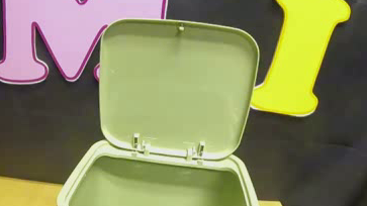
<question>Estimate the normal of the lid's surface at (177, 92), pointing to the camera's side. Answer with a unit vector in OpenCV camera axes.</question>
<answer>(-0.02, 0.29, -0.96)</answer>
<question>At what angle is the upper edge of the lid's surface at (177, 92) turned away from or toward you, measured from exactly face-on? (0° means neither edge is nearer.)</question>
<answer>toward me by 15°</answer>
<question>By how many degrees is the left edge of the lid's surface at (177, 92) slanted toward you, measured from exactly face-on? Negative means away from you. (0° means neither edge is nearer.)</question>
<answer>-2</answer>
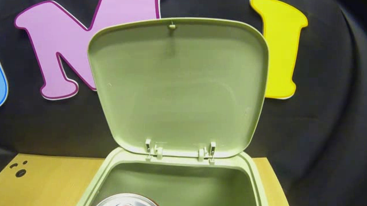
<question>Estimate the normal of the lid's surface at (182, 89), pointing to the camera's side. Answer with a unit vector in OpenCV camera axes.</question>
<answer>(-0.05, 0.42, -0.91)</answer>
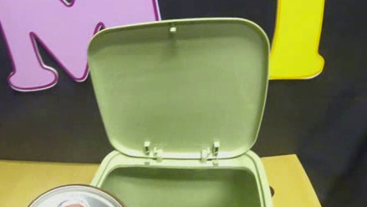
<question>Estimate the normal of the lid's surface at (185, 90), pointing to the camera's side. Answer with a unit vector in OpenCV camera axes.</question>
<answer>(-0.04, 0.50, -0.86)</answer>
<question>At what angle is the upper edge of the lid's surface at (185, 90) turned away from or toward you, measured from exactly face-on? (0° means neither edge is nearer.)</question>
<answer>toward me by 27°</answer>
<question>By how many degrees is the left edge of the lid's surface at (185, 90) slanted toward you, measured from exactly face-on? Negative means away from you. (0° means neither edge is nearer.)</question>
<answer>-2</answer>
